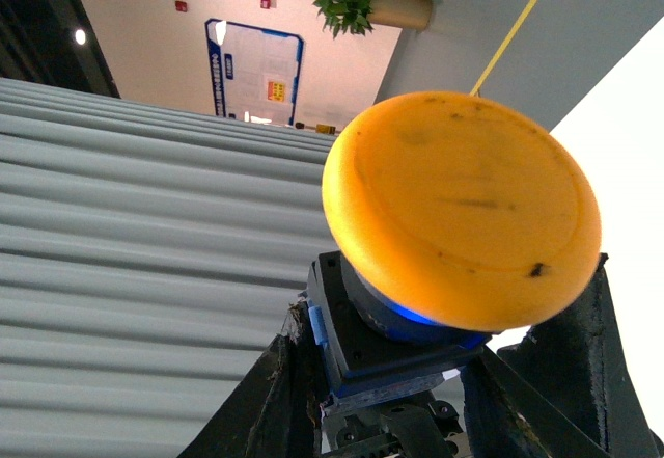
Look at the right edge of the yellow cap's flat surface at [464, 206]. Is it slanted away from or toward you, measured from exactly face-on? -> away from me
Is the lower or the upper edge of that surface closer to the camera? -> the lower edge
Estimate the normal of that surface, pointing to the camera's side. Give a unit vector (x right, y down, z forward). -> x=0.11, y=-0.39, z=-0.91
